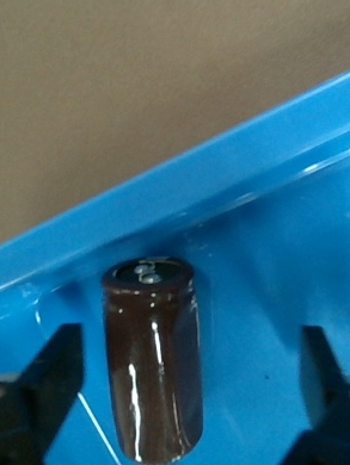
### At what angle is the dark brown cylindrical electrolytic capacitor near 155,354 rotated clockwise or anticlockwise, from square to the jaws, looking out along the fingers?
0°

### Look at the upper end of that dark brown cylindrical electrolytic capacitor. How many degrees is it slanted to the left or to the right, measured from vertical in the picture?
3° to the left

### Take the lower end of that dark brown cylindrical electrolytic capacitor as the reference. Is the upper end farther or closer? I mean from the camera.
closer

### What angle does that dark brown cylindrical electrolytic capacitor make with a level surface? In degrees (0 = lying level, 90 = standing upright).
2°

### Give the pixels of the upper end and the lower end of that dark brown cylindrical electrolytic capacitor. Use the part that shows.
150,258 and 161,463

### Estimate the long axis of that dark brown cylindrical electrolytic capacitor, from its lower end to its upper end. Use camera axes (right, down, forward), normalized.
(-0.04, -0.97, -0.26)

